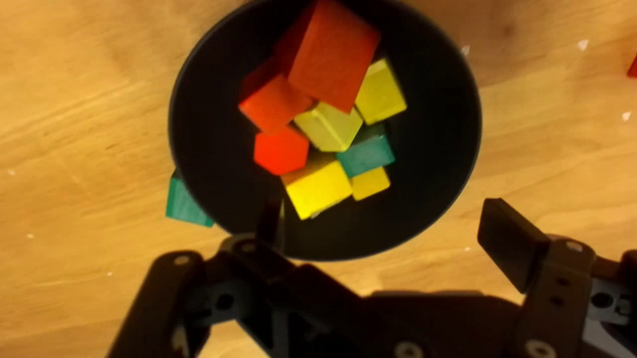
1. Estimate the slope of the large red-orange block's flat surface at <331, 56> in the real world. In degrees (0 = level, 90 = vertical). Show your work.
Normal (right, down, forward): (0.34, 0.36, -0.87)
Up: (-0.02, 0.58, -0.82)
Result: 25 degrees
